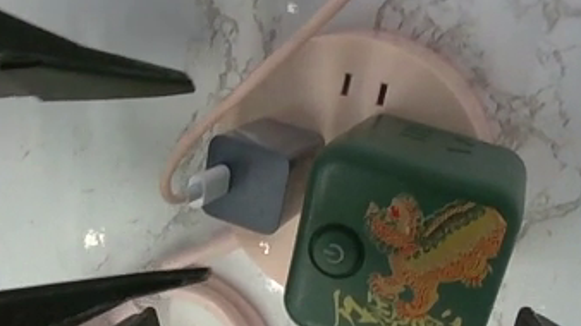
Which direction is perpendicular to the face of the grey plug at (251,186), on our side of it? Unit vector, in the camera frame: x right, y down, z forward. [-0.37, 0.19, -0.91]
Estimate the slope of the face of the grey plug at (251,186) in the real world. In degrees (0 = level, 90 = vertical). 1 degree
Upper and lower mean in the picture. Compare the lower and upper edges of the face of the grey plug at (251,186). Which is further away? the lower edge
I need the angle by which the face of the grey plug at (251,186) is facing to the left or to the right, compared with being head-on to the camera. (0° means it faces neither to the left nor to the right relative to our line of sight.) 25 degrees to the left
